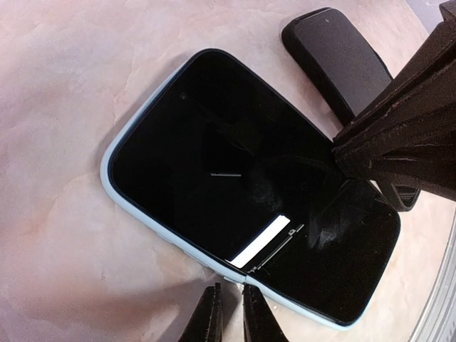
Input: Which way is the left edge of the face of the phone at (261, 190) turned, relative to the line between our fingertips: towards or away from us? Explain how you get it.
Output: Normal (right, down, forward): (0.33, -0.15, -0.93)
Line between the fingertips: (1.00, -0.02, -0.01)
Result: Towards us.
